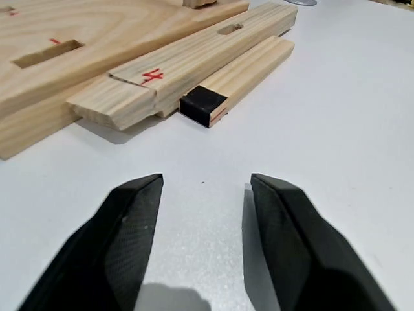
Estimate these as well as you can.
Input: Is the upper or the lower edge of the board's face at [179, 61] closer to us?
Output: The lower edge.
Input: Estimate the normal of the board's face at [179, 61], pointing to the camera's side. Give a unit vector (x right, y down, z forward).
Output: [0.04, -0.64, -0.76]
